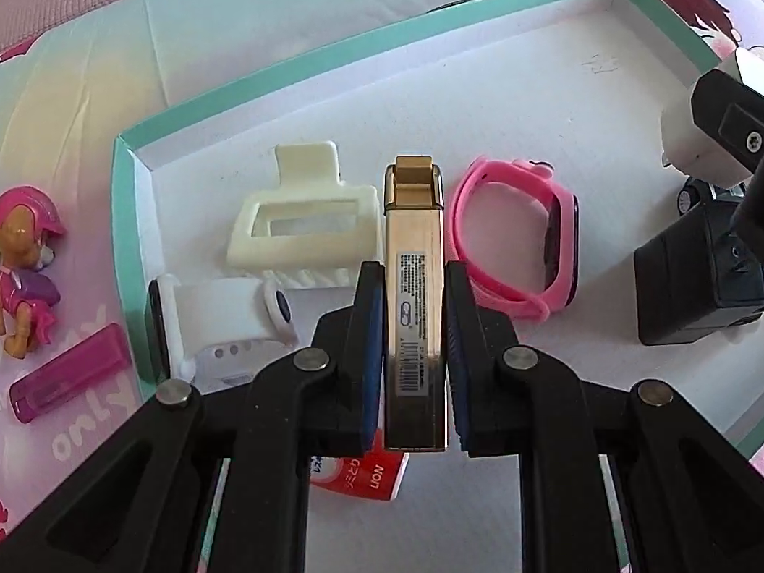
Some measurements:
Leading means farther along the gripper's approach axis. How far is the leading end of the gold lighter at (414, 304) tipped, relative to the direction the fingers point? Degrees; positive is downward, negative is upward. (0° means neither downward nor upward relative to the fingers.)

-45

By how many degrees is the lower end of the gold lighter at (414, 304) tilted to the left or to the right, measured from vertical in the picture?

Right by 1 degree

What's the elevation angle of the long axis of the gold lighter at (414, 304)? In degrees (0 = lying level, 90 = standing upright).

3 degrees

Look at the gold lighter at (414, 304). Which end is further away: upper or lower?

Upper

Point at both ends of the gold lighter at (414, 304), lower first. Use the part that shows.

(416, 451) and (412, 156)

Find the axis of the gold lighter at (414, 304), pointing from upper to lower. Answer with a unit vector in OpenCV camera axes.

[-0.01, 0.97, -0.24]

